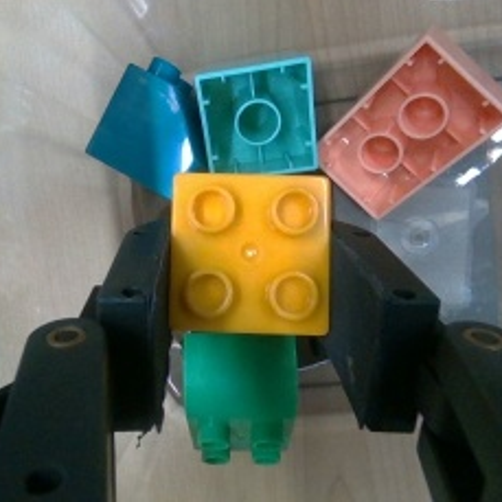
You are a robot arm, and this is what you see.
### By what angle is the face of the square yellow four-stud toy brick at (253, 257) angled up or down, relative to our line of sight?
Down by 1 deg.

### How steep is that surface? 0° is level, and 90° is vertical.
7 deg.

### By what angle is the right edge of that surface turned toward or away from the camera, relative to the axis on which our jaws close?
Toward by 4 deg.

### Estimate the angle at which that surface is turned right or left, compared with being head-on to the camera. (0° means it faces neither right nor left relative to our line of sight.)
Right by 3 deg.

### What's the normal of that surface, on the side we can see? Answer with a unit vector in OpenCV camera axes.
[0.05, 0.00, -1.00]

